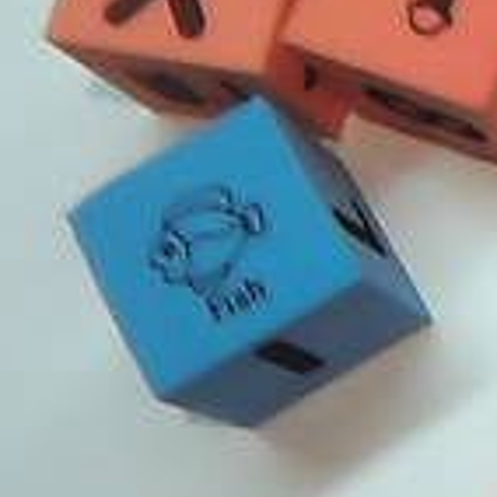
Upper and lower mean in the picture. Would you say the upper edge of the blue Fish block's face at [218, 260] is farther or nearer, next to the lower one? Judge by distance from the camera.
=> farther
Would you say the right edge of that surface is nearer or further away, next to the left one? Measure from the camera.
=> nearer
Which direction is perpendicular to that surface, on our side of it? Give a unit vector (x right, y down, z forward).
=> [-0.39, -0.22, -0.89]
